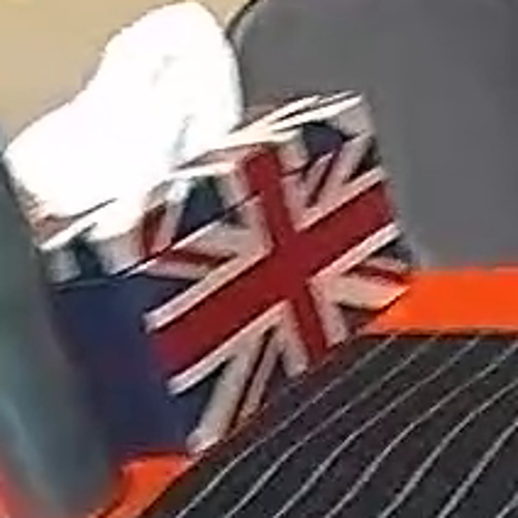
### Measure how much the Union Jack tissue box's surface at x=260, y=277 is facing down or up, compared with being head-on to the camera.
5° up.

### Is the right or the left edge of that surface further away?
Right.

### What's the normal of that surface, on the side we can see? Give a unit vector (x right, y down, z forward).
[0.78, -0.06, -0.62]

